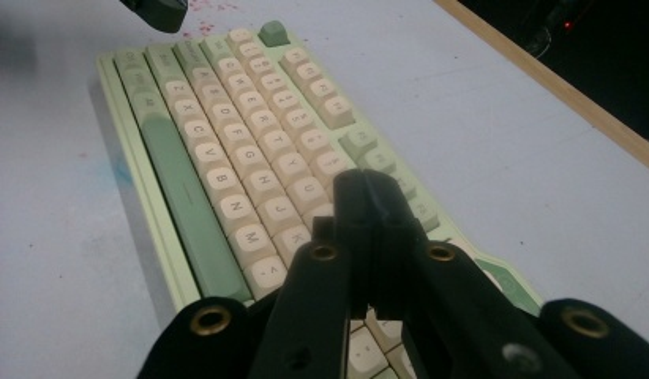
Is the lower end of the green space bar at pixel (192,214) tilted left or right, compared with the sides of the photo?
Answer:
Right.
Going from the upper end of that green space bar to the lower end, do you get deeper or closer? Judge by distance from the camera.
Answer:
Closer.
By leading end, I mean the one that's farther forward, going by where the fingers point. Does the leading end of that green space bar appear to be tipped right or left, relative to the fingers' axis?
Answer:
Left.
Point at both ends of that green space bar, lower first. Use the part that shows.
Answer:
(231,308) and (151,116)
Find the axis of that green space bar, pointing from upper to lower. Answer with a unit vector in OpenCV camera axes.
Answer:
x=0.50, y=0.74, z=-0.46
